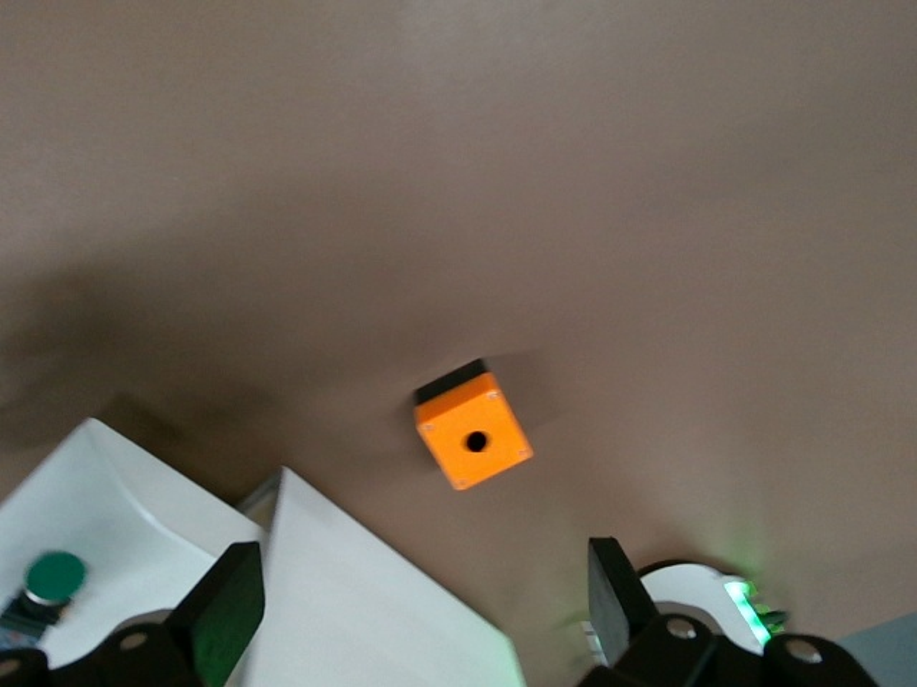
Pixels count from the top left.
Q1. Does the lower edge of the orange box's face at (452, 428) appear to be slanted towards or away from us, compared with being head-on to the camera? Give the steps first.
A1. Normal (right, down, forward): x=0.12, y=0.39, z=-0.91
Result: away

